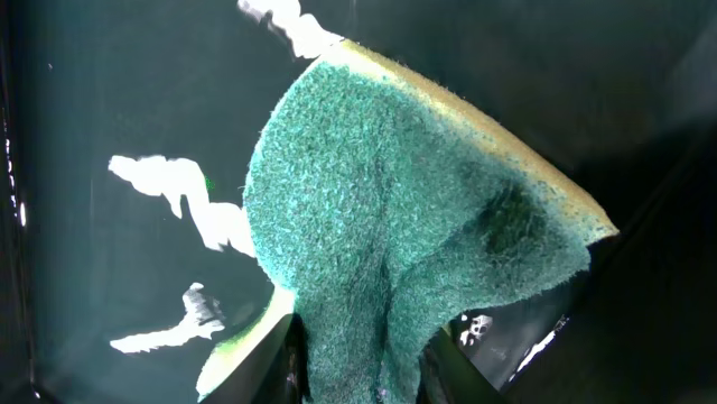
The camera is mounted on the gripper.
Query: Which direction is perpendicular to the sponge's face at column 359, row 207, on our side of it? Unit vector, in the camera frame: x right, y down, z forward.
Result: (-0.06, 0.30, -0.95)
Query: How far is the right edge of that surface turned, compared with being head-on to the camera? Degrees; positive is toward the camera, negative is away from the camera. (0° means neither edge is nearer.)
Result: 4
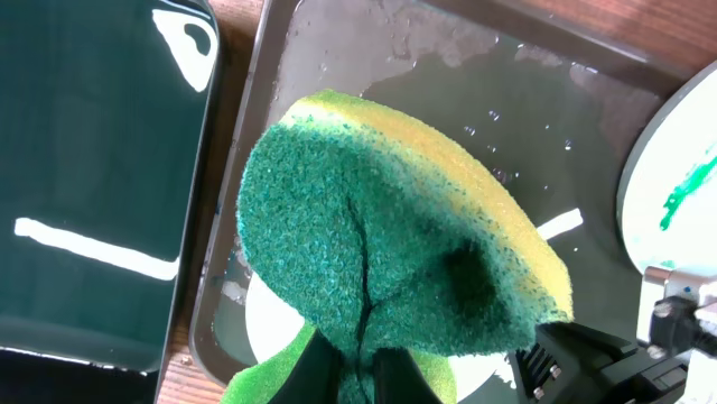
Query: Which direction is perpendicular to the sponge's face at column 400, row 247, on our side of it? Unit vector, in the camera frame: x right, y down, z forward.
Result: (-0.12, 0.09, -0.99)
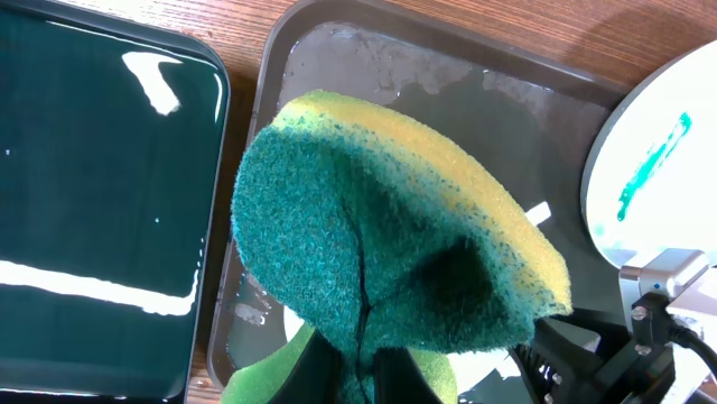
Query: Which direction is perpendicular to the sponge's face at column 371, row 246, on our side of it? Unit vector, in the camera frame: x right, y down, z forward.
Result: (-0.22, 0.16, -0.96)
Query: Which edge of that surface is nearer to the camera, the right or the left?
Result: The right edge
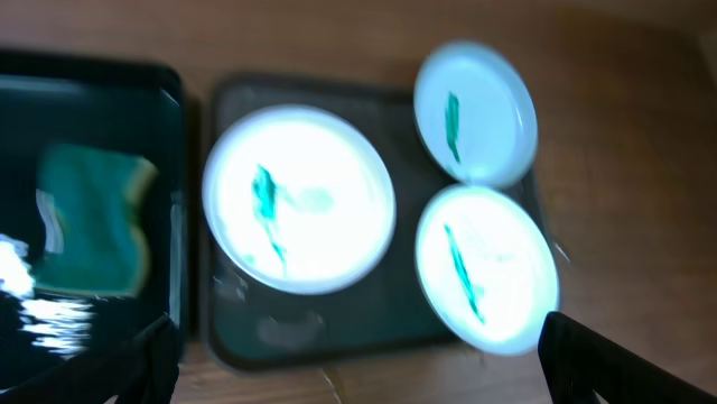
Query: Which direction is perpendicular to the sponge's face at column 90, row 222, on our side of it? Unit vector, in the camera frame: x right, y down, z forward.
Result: (0.34, -0.27, -0.90)
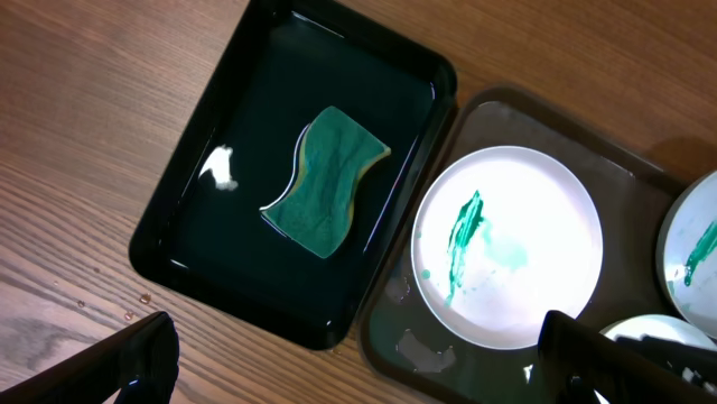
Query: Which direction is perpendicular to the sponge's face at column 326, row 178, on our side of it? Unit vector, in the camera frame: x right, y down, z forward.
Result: (0.10, -0.02, -1.00)
